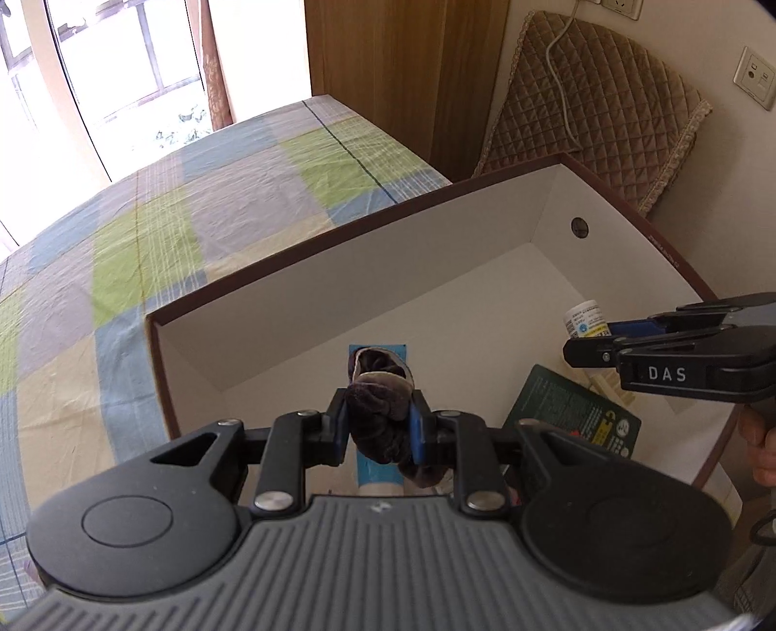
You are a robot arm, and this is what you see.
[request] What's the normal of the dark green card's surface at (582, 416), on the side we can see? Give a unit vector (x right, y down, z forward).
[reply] x=-0.16, y=-0.21, z=-0.97
